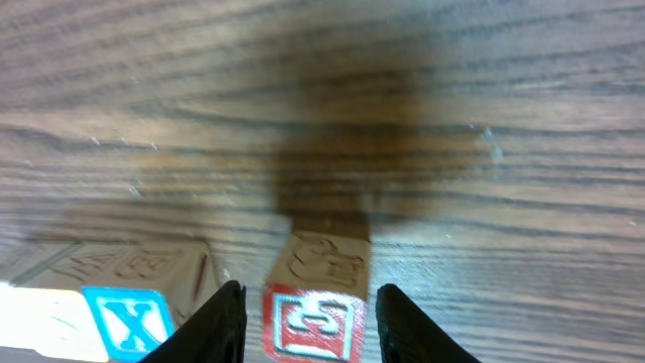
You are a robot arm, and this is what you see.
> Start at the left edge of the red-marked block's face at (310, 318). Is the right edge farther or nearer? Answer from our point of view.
nearer
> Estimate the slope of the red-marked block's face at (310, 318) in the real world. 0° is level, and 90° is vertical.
4 deg
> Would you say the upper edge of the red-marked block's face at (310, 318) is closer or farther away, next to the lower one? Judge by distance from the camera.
closer
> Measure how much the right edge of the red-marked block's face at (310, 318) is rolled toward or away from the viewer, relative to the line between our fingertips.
8 deg toward
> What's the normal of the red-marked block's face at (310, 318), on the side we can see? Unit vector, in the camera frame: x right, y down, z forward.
[-0.14, 0.27, -0.95]
